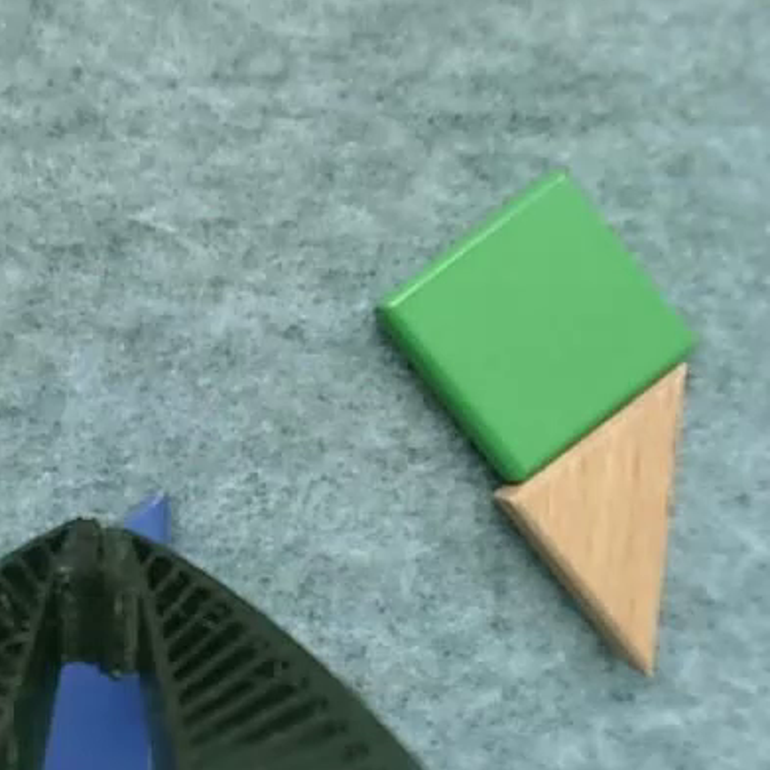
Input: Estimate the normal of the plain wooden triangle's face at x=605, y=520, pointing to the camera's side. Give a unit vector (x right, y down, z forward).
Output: x=0.25, y=-0.02, z=-0.97
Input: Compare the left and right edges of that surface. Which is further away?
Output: Right.
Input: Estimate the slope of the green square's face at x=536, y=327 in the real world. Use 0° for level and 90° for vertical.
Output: 1 deg.
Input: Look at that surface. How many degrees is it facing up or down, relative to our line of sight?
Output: Up by 5 deg.
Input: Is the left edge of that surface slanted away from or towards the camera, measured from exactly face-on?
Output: Towards.
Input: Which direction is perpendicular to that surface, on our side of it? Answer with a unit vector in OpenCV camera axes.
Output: x=0.24, y=-0.03, z=-0.97
